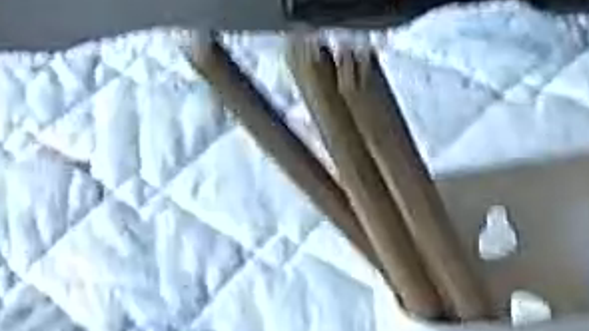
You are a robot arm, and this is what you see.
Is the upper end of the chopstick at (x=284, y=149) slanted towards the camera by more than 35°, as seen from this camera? yes
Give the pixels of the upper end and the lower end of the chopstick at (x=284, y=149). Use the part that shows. (x=191, y=35) and (x=381, y=259)
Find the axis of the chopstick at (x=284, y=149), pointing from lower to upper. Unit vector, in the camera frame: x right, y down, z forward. (-0.46, -0.52, -0.72)
